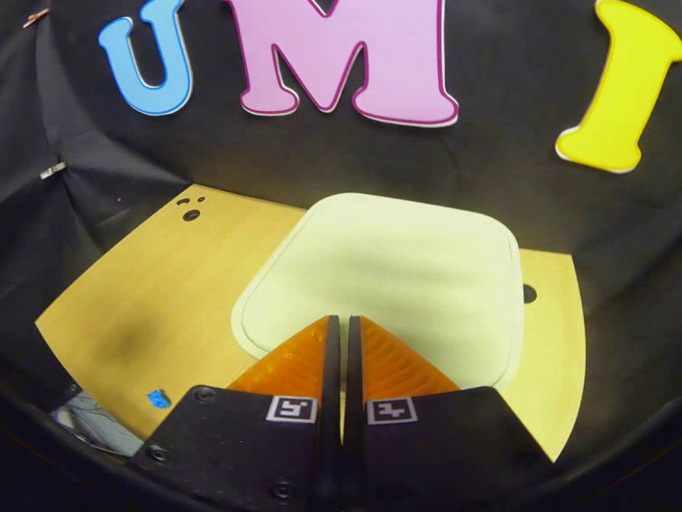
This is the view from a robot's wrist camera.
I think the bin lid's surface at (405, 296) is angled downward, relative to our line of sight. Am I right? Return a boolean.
False
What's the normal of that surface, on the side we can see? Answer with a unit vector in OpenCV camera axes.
[-0.04, -0.70, -0.72]
